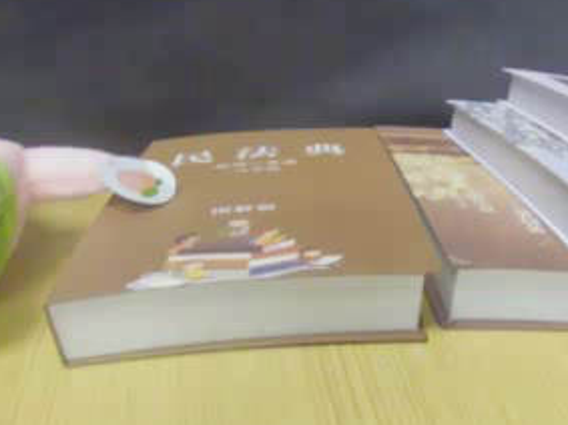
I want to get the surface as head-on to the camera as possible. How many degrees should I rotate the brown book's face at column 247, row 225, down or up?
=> turn it 66° down
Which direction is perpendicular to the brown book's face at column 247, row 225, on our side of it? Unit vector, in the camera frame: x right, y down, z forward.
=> [-0.01, -0.92, -0.40]
